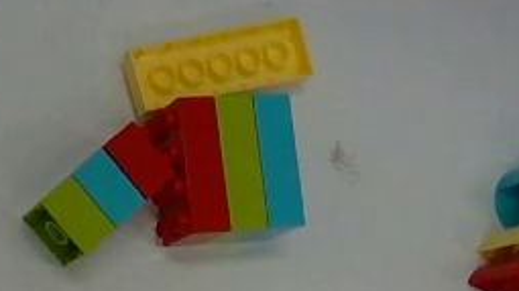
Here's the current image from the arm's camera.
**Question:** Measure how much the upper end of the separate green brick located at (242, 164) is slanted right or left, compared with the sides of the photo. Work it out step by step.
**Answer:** Ends: upper (234, 93); lower (251, 234)
Result: 7° left

